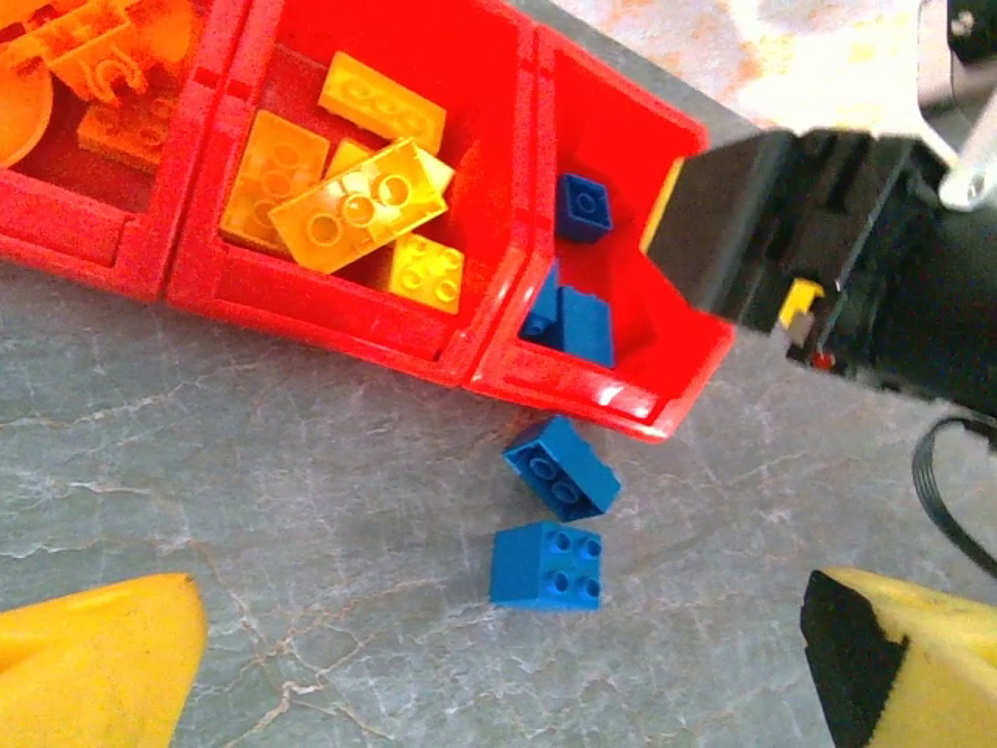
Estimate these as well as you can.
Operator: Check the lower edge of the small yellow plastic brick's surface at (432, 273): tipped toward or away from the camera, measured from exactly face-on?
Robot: toward the camera
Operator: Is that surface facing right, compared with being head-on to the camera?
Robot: yep
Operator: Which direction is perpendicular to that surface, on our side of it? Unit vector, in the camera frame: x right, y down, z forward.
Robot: (0.49, -0.26, -0.83)
